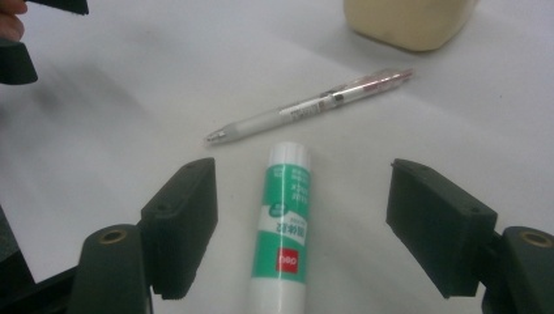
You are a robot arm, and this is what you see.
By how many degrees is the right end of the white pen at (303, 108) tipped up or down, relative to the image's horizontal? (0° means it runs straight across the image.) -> 19 degrees up.
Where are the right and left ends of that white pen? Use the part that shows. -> (412, 71) and (205, 142)
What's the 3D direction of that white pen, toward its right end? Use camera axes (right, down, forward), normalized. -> (0.94, -0.33, 0.04)
